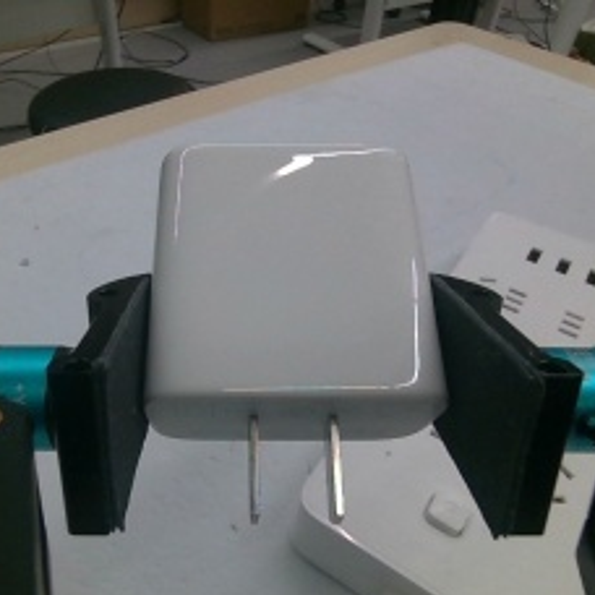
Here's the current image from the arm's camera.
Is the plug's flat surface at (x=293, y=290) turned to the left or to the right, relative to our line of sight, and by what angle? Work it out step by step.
Normal (right, down, forward): x=0.08, y=-0.49, z=-0.87
Result: To the right by 5 degrees
